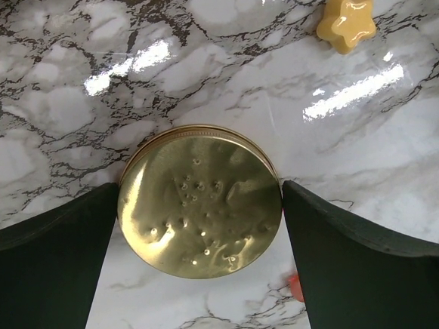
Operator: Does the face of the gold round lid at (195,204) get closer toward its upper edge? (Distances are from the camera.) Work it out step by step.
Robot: Normal (right, down, forward): [0.07, 0.32, -0.94]
Result: Yes
